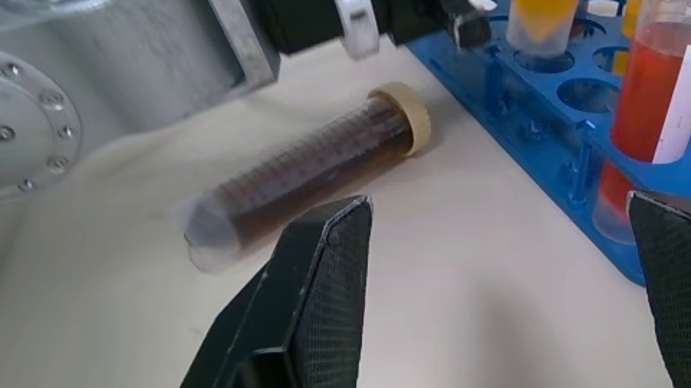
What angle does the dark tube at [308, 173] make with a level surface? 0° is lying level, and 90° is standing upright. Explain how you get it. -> Ends: right [425, 107]; left [181, 246]
Axis, left to right (right, down, forward): (0.77, -0.48, 0.42)
Up: (-0.11, -0.76, -0.64)
Result: 1 degree
